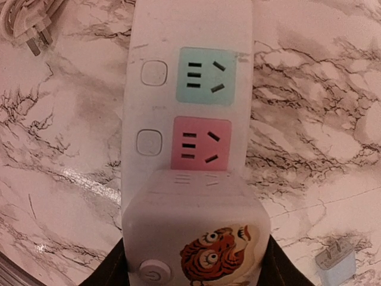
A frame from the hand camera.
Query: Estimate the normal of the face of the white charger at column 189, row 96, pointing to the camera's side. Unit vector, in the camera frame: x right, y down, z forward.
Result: (0.00, 0.10, -0.99)
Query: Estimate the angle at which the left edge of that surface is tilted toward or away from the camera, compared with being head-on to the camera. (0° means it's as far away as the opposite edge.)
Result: 0°.
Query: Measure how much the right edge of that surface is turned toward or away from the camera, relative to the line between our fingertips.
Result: 1° toward the camera.
